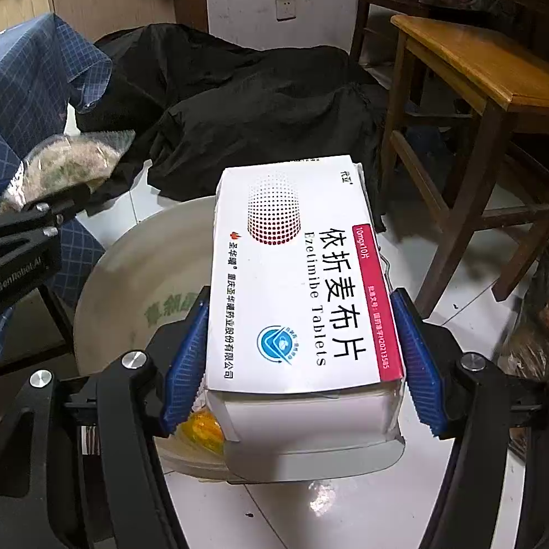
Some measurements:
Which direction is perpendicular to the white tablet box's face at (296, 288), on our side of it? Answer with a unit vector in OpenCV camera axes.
x=-0.10, y=-0.51, z=-0.85
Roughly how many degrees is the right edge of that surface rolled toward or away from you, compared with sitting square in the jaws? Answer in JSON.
{"direction": "toward", "degrees": 2}
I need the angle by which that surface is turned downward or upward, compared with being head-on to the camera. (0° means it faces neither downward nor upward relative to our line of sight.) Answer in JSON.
{"direction": "up", "degrees": 29}
